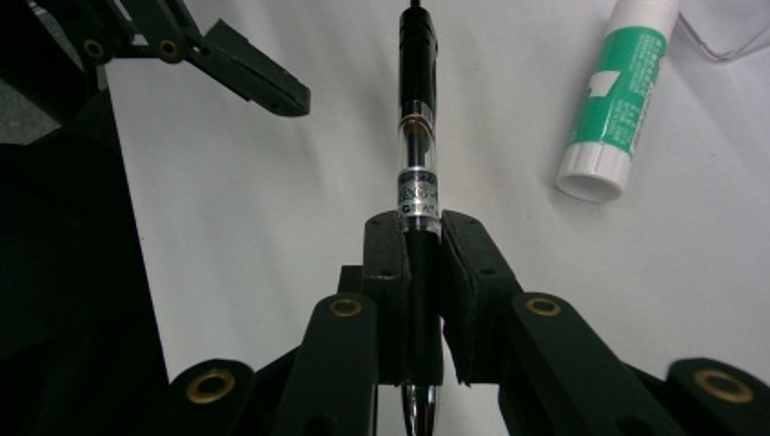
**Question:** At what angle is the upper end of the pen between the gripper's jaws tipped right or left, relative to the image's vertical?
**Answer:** 1° left.

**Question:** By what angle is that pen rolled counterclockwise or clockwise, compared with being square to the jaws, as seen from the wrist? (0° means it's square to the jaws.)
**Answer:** 0°.

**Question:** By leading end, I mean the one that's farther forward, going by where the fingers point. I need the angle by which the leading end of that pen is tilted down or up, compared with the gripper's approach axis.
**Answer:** 54° up.

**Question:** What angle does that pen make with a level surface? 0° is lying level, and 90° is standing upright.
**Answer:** 3°.

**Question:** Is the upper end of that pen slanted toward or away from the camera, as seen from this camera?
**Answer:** Away.

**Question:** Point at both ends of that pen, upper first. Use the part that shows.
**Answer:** (416, 0) and (425, 435)

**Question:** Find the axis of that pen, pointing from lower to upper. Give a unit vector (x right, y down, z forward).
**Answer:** (0.01, -0.95, 0.30)

